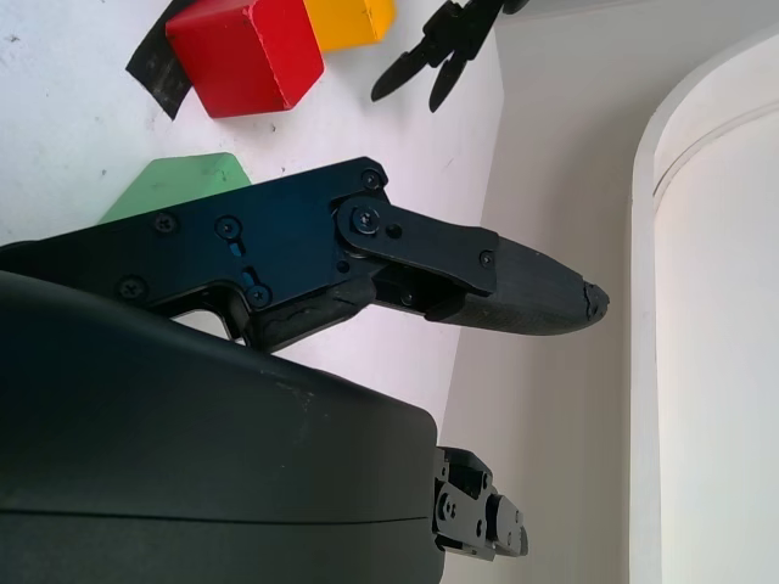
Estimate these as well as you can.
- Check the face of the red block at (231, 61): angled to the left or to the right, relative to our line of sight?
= to the left
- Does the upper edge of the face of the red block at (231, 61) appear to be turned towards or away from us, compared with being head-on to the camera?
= towards us
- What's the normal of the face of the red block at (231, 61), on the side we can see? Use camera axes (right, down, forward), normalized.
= (-0.38, 0.74, -0.56)
